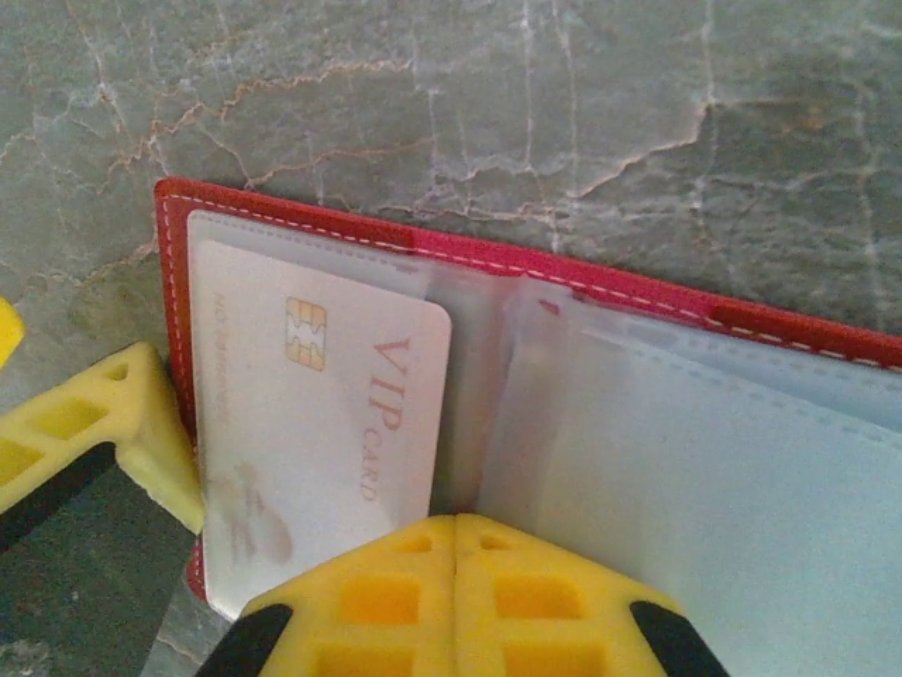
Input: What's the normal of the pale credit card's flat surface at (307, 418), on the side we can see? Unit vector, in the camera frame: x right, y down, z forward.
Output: x=-0.46, y=0.23, z=-0.86
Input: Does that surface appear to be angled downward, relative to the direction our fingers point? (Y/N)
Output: N
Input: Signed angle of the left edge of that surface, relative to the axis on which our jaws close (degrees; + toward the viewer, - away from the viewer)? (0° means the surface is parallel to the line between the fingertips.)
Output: -27
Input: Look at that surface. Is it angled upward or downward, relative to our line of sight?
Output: down
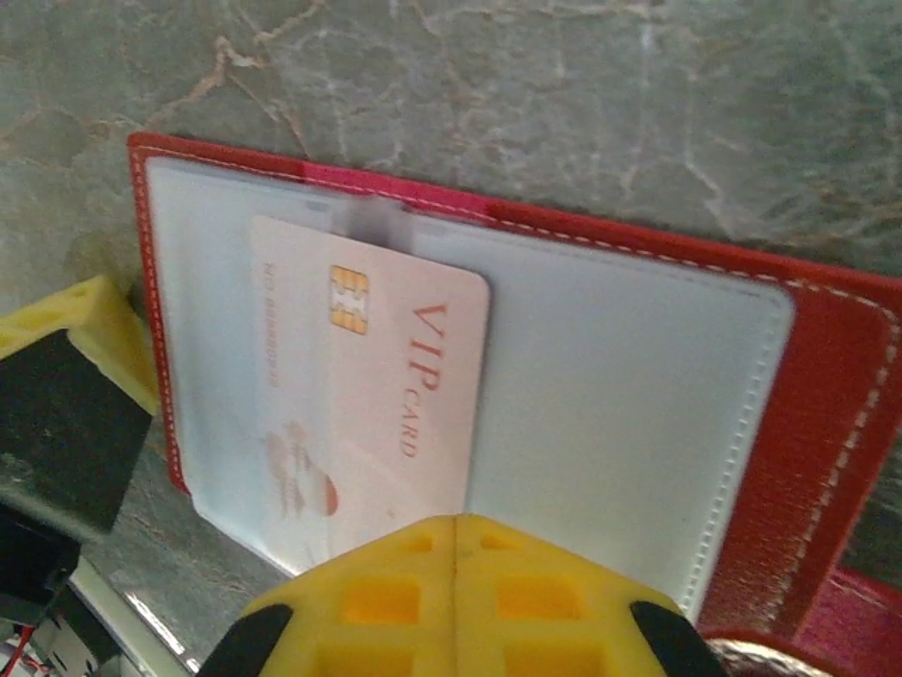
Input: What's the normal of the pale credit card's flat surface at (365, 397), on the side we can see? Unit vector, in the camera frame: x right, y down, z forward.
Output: x=-0.55, y=0.27, z=-0.79
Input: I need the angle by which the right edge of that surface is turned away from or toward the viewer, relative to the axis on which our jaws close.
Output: 33 deg toward
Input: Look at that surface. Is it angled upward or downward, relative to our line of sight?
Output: down
